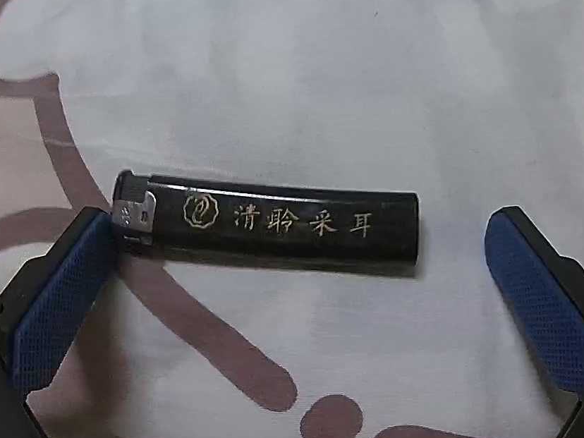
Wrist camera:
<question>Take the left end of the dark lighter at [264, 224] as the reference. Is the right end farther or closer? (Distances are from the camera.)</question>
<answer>closer</answer>
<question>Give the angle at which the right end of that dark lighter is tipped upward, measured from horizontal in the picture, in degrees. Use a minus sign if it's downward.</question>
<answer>-6</answer>
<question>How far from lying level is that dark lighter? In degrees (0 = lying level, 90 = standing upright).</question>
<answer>2°</answer>
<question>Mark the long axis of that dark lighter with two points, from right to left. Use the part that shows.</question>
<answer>[418, 233] and [112, 203]</answer>
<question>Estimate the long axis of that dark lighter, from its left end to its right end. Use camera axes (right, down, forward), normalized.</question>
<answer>x=0.99, y=0.08, z=-0.11</answer>
